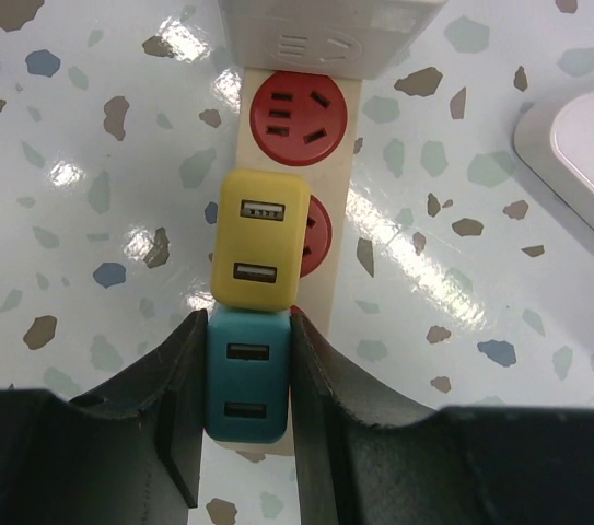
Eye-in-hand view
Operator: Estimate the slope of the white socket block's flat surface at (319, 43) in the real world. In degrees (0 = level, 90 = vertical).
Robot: 87°.
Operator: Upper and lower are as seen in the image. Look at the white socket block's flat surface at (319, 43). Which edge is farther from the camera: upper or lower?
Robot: The lower edge.
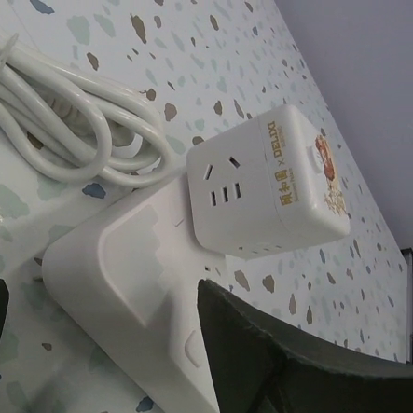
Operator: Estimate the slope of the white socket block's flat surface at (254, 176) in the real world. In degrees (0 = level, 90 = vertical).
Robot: 85°.
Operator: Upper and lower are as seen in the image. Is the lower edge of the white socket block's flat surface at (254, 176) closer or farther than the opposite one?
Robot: Closer.
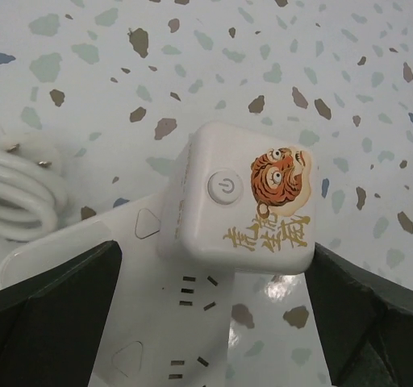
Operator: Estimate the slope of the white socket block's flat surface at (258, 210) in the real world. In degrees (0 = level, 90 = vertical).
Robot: 2°.
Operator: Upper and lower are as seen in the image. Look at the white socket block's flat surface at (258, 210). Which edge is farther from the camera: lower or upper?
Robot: The upper edge.
